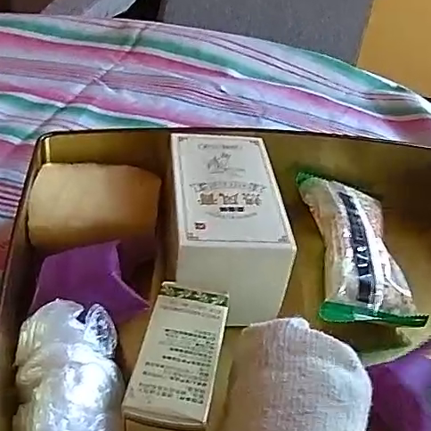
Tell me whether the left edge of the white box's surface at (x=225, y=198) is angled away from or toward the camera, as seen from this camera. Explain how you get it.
Normal (right, down, forward): x=0.11, y=-0.78, z=-0.61
Result: toward
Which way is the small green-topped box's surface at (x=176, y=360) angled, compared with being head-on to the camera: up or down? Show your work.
Normal (right, down, forward): x=0.12, y=-0.82, z=-0.56
Result: up
